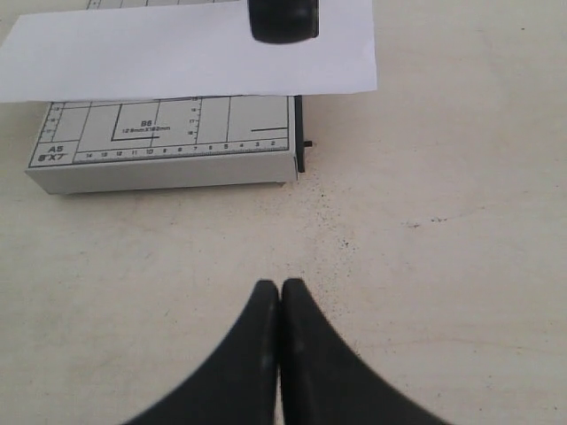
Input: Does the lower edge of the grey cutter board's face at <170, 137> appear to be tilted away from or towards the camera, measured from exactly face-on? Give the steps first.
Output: Normal (right, down, forward): x=-0.13, y=-0.49, z=-0.86
Result: Towards the camera
